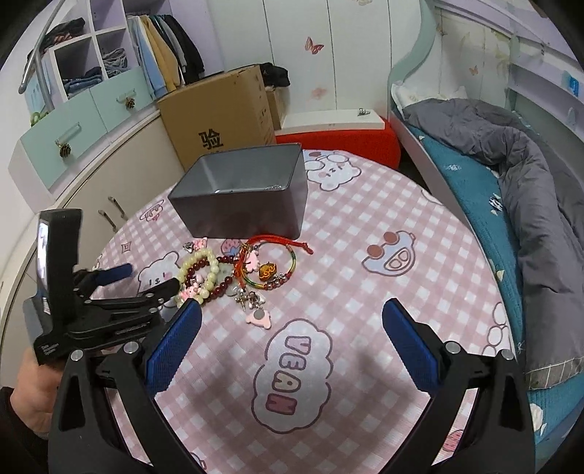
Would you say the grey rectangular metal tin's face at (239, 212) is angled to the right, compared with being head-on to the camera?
No.
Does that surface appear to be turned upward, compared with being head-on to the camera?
No.
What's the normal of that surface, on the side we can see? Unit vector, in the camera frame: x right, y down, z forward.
x=-0.15, y=0.76, z=-0.63
